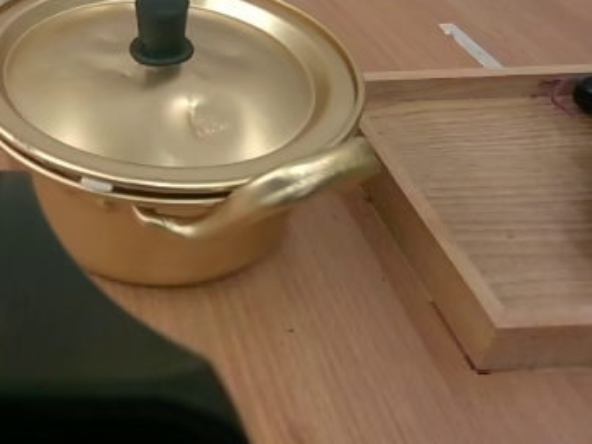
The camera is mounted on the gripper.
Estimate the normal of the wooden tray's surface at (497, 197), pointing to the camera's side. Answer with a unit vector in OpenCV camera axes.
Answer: [0.18, -0.70, -0.69]
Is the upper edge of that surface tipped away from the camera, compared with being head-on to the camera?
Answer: Yes.
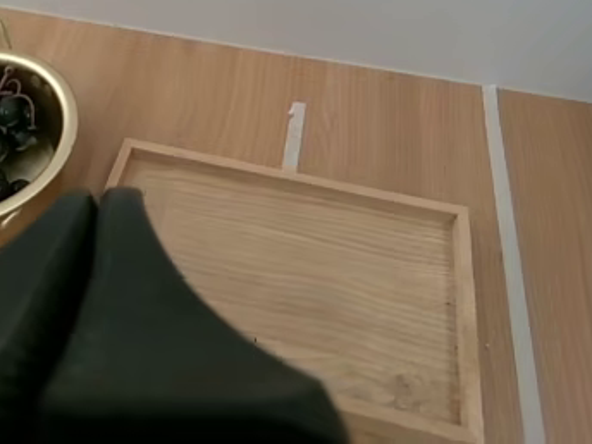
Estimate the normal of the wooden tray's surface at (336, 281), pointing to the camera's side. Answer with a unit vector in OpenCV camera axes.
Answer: [0.11, -0.52, -0.85]
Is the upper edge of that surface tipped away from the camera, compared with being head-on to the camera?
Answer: Yes.
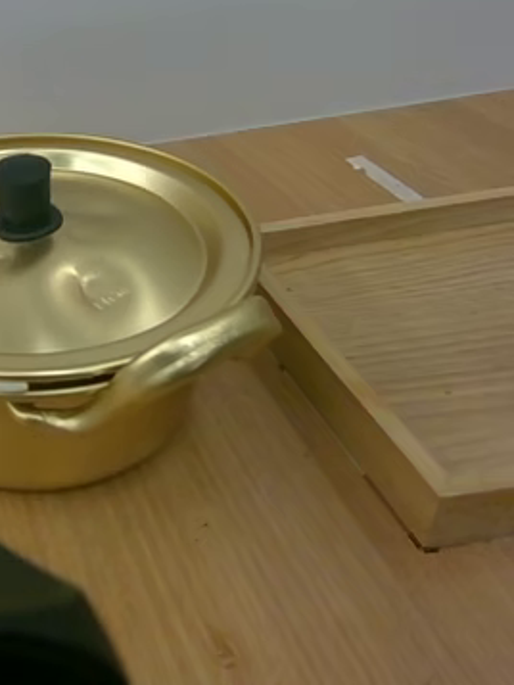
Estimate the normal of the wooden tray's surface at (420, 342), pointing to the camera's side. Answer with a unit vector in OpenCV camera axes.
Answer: [0.12, -0.77, -0.63]
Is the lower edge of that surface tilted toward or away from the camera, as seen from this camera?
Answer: Toward.
